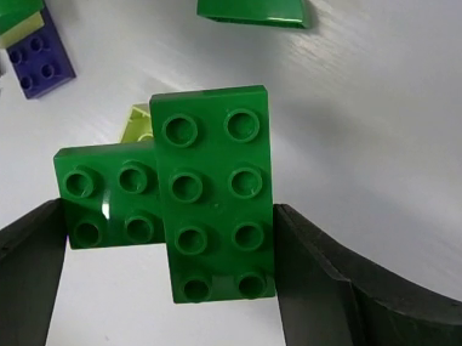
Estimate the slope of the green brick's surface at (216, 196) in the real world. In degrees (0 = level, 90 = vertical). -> 18 degrees
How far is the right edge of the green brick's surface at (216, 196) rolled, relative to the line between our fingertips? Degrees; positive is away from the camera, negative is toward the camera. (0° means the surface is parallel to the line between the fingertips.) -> -2
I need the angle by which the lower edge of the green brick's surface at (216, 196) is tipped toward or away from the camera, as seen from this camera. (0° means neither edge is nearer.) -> 19 degrees away
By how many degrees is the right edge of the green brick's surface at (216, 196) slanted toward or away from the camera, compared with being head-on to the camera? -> 1 degree away
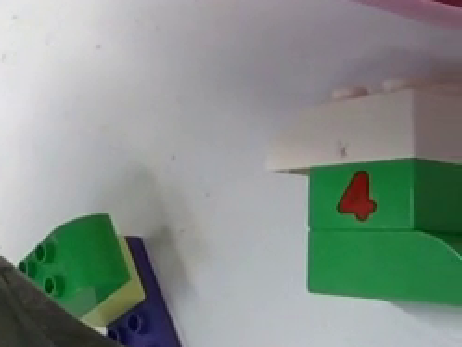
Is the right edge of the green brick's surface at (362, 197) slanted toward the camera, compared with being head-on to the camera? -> yes
